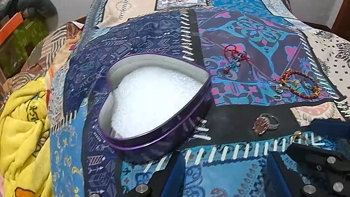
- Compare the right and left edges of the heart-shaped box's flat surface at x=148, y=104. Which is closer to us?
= The right edge.
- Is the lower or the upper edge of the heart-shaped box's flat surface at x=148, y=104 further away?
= The upper edge.
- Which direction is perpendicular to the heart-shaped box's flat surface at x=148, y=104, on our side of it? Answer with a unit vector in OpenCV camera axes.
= x=-0.19, y=-0.70, z=-0.69
